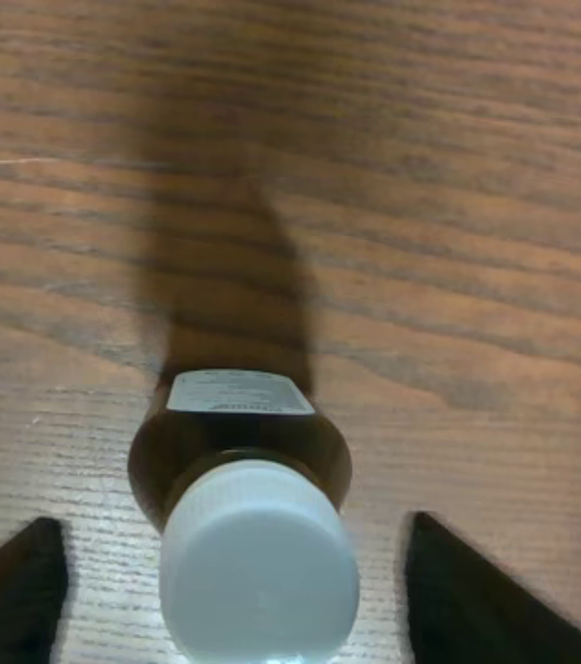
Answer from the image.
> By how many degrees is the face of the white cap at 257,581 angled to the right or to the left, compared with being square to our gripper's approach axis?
3° right
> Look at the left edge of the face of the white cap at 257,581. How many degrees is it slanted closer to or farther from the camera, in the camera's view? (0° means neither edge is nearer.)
6° closer
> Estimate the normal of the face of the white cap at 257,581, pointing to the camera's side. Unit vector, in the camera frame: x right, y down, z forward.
x=0.16, y=0.07, z=-0.99
